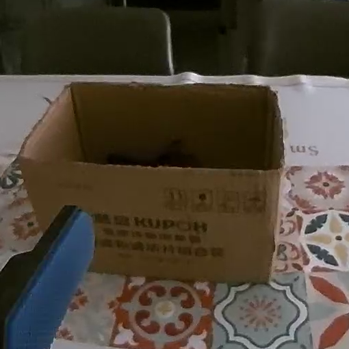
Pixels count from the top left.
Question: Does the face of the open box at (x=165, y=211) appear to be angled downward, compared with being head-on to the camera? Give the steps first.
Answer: Normal (right, down, forward): [-0.16, 0.63, -0.76]
Result: yes

